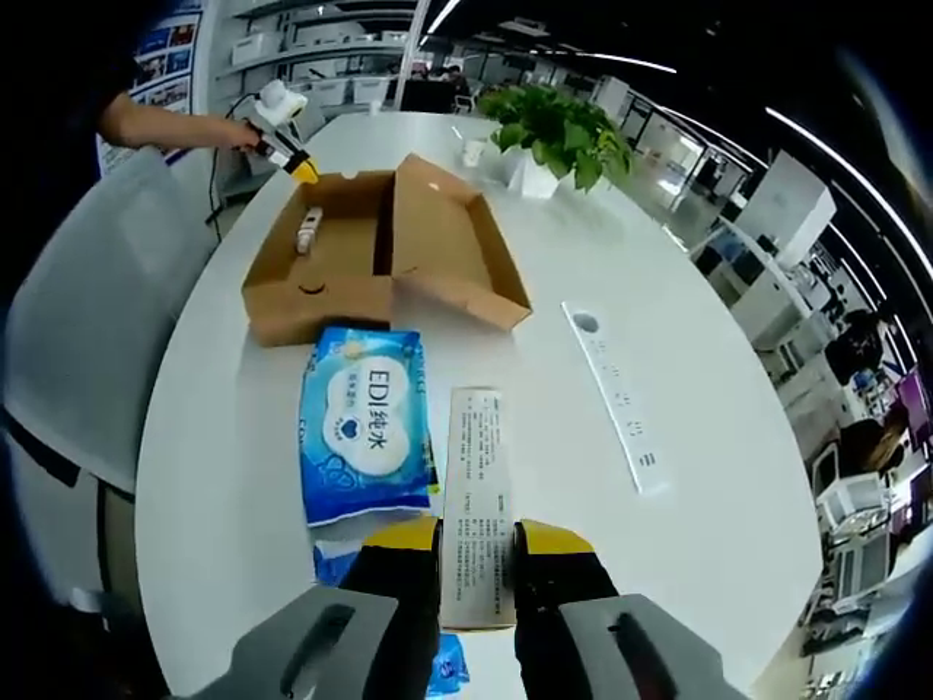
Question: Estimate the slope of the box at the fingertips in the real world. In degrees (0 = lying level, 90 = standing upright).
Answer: 7°

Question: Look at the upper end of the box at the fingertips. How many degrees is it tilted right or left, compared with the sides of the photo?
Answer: 1° right

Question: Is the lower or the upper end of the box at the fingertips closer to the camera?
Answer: lower

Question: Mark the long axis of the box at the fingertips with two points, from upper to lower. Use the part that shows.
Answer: (478, 388) and (474, 630)

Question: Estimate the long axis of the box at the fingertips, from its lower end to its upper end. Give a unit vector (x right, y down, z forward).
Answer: (0.04, -0.69, 0.72)

